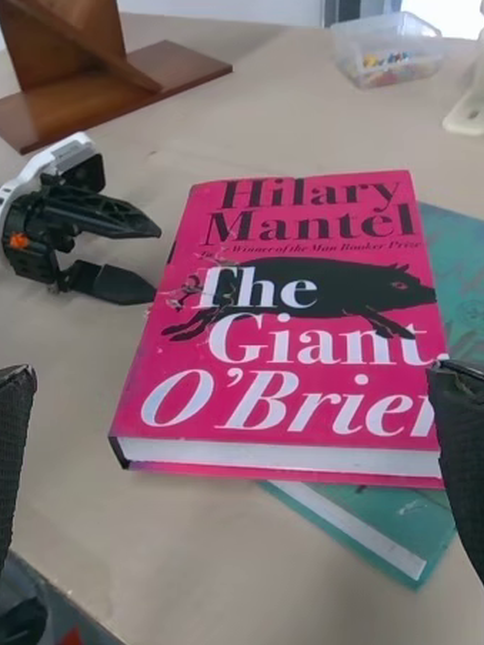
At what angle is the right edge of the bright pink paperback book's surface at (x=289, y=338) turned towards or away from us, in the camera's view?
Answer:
4 deg towards
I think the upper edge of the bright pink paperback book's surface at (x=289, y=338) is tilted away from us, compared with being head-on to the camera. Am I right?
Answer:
yes
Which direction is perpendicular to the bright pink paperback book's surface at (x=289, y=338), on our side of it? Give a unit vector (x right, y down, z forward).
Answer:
(-0.11, -0.72, -0.69)
